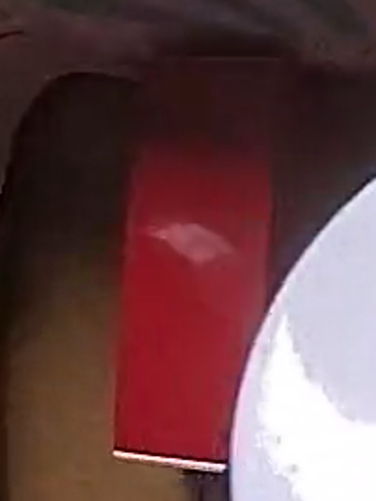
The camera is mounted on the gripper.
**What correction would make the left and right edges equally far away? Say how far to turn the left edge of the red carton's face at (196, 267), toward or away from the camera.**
turn it 28 degrees toward the camera

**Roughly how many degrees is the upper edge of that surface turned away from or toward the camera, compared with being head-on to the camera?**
7 degrees away

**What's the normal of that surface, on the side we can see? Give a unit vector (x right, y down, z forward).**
x=-0.47, y=-0.13, z=-0.88

